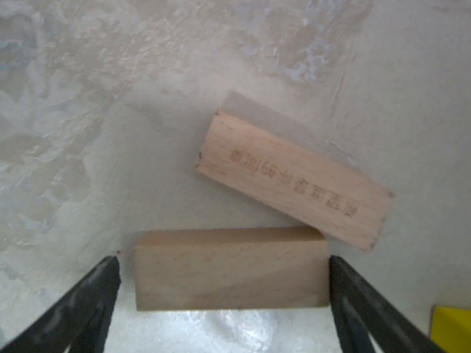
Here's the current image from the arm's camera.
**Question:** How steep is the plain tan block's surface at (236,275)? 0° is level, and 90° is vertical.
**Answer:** 1 degree.

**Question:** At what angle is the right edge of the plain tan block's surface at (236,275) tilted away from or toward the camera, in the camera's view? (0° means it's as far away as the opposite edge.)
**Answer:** 2 degrees away from the camera.

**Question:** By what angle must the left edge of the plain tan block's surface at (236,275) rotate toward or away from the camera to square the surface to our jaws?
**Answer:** Turn it 2 degrees toward the camera.

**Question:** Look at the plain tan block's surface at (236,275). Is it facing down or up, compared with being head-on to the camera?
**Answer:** Down.

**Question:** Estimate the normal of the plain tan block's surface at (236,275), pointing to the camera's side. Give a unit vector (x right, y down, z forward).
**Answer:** x=0.03, y=0.16, z=-0.99

